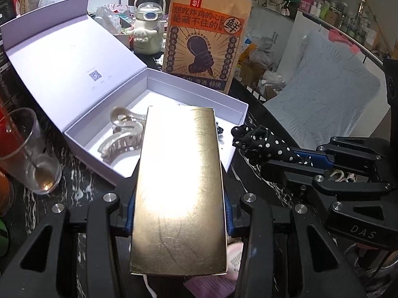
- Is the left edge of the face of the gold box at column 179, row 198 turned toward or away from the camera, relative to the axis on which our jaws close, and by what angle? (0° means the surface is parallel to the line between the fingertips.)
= 2 deg toward
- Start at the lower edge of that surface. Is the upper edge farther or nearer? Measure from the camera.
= Farther
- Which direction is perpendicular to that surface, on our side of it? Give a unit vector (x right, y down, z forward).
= [0.15, -0.48, -0.87]
